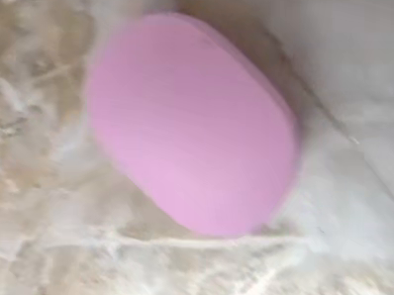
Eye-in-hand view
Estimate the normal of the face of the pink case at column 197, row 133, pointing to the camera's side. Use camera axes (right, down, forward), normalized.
(-0.21, 0.19, -0.96)

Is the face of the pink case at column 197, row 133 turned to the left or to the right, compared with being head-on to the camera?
Left

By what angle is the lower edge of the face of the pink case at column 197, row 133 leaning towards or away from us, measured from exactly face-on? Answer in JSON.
{"direction": "away", "degrees": 10}

